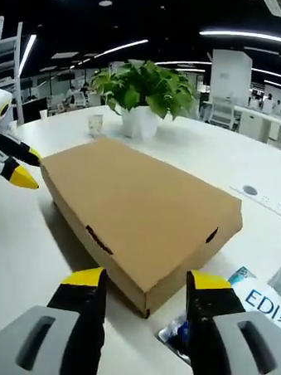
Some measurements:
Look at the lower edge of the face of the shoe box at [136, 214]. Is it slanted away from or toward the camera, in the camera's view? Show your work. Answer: Normal (right, down, forward): (-0.02, -0.83, -0.56)
Result: Toward the camera
